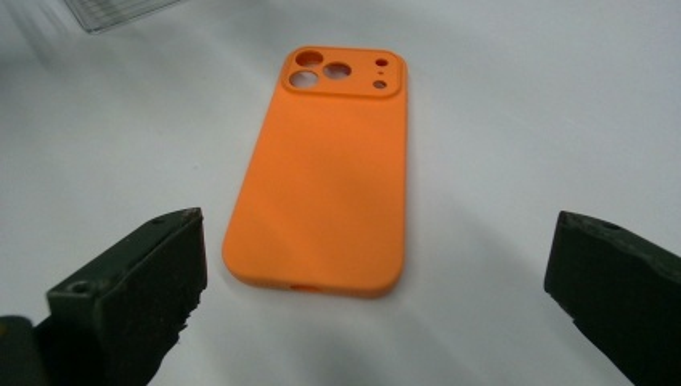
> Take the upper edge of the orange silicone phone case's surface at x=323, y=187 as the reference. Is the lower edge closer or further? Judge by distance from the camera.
closer
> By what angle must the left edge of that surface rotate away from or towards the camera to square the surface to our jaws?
turn it towards the camera by 2°
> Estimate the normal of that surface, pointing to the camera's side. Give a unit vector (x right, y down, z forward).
[-0.03, -0.56, -0.83]
